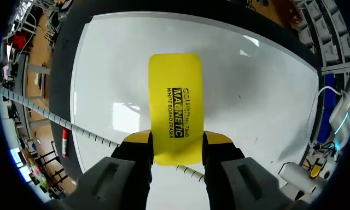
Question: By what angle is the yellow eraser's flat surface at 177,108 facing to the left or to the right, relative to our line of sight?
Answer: Right by 2°

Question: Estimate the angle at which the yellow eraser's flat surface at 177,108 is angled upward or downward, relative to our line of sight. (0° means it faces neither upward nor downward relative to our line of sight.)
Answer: Down by 6°

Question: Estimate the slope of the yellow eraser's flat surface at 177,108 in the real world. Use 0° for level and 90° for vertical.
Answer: 4°

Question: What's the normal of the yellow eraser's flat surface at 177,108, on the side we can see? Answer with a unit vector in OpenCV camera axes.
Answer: (0.02, 0.08, -1.00)

